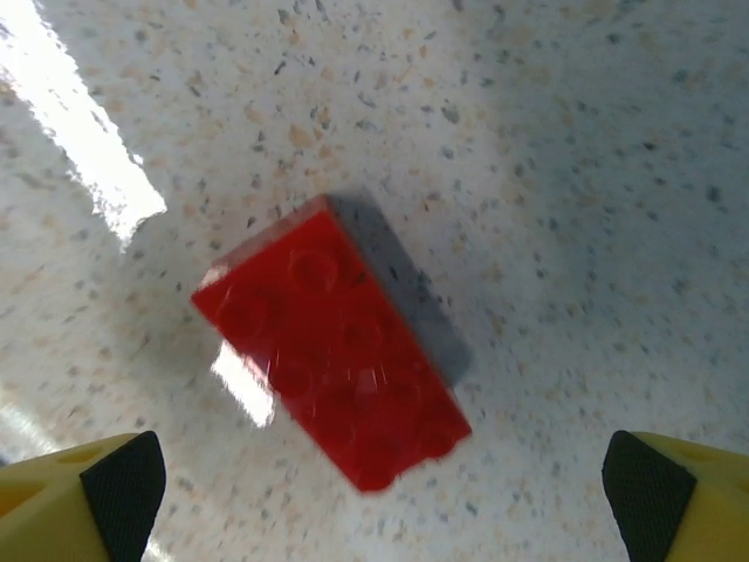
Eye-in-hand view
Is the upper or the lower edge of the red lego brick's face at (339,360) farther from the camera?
The lower edge.
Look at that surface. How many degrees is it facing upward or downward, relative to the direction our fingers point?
Upward by 8°.
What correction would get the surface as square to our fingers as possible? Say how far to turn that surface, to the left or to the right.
Turn it to the left by 9°.
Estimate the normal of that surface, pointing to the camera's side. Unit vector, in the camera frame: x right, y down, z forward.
[0.15, 0.30, -0.94]
